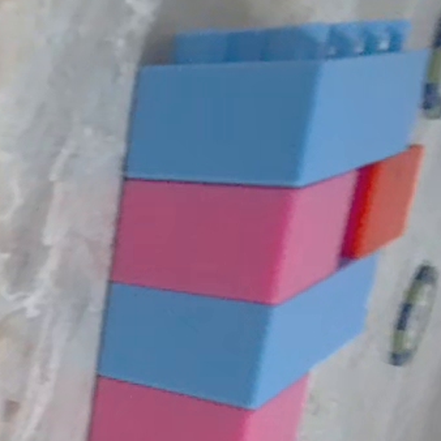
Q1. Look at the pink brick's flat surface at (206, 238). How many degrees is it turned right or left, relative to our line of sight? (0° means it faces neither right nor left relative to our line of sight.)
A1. left by 9 degrees

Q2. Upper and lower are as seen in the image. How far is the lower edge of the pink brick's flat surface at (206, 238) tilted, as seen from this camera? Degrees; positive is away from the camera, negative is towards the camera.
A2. 3

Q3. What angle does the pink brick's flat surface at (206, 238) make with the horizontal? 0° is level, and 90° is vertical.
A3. 78 degrees

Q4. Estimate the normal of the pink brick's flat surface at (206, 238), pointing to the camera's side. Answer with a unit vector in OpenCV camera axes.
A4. [-0.14, 0.04, -0.99]

